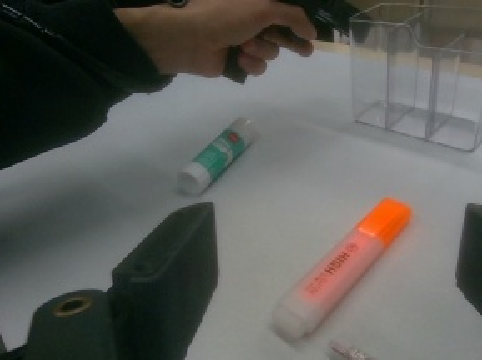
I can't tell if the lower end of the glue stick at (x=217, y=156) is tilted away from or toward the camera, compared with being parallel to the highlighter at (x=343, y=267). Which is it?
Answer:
Toward
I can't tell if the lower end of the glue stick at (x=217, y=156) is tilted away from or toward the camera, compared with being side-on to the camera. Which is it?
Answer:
Toward
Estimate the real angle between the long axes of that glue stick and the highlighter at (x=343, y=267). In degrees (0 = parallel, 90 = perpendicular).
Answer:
18°
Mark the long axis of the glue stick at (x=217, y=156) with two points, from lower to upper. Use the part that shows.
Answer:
(x=183, y=191) and (x=251, y=121)
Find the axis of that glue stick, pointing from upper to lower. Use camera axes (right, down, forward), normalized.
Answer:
x=-0.50, y=0.60, z=-0.62
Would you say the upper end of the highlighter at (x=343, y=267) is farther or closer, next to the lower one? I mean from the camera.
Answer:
Farther
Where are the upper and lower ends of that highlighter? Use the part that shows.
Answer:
(x=404, y=202) and (x=279, y=333)
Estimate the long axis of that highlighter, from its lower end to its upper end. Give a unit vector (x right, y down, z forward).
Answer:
x=0.74, y=-0.50, z=0.45
